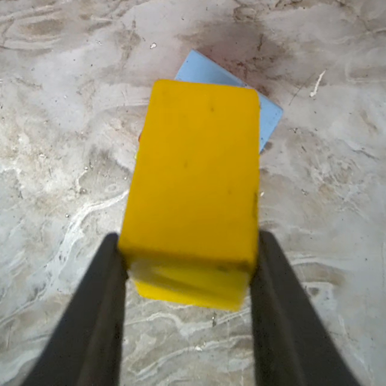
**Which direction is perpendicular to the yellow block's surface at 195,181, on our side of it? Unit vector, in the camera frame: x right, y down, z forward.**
x=-0.03, y=-0.37, z=-0.93

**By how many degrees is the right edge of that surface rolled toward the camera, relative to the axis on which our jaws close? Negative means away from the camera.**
3

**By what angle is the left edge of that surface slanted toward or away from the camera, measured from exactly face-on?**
Away from the camera by 2 degrees.

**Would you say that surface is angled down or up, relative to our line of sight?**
Up.

